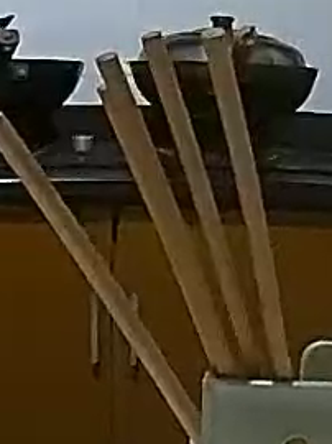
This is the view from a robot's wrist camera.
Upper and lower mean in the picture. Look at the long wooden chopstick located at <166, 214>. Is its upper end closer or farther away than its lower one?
Closer
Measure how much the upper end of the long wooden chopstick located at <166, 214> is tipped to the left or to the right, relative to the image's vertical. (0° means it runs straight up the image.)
22° left
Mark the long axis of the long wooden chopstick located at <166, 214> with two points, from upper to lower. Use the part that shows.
<99, 55> and <228, 376>
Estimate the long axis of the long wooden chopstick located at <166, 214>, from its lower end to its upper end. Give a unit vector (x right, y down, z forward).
x=-0.33, y=-0.86, z=-0.38
